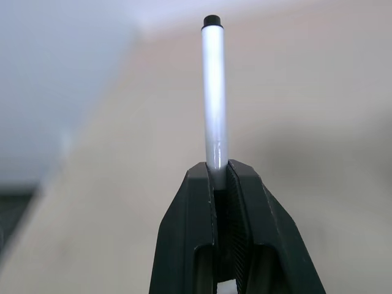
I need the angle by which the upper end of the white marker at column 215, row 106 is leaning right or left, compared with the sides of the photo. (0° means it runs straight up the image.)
2 degrees left
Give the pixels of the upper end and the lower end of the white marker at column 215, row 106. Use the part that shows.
column 211, row 15 and column 218, row 189
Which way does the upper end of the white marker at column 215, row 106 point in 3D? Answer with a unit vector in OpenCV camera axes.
x=-0.04, y=-1.00, z=0.06
